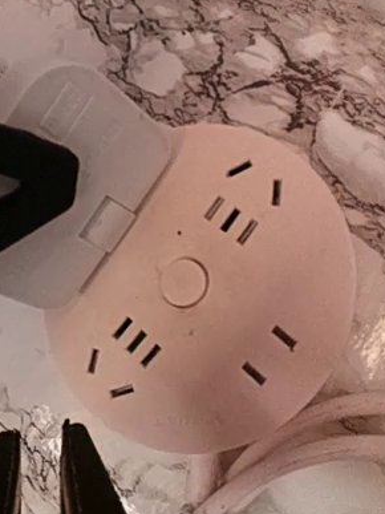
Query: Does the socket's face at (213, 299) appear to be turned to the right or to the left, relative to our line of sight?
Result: Left
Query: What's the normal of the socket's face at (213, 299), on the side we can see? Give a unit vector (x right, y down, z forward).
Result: (-0.30, -0.18, -0.94)
